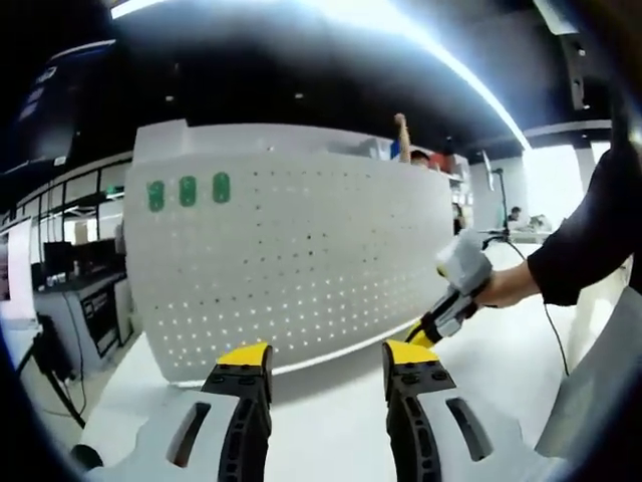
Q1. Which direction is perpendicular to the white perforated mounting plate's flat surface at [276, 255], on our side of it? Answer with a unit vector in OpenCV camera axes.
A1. x=0.41, y=0.03, z=-0.91

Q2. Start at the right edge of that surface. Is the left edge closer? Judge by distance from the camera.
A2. Yes

